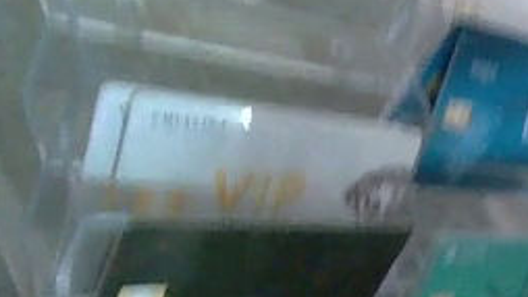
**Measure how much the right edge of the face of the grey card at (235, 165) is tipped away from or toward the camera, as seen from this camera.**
away by 31 degrees

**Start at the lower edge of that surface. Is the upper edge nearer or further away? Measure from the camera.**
nearer

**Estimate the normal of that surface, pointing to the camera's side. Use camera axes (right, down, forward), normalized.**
(0.53, 0.19, -0.83)

